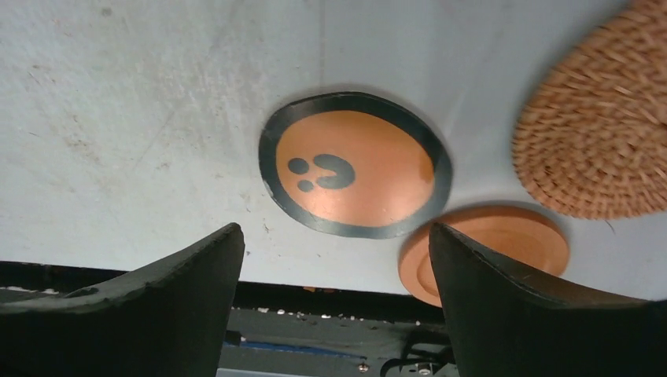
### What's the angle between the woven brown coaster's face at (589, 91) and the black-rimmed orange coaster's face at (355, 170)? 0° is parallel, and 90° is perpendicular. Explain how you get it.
Normal (right, down, forward): [-0.10, 0.66, -0.74]
Other normal: [-0.09, 0.67, -0.73]
Result: 1 deg

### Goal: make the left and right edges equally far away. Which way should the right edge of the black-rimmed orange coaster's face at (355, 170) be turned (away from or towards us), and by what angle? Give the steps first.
Normal (right, down, forward): [-0.09, 0.67, -0.73]
Result: turn it away from us by 3 deg

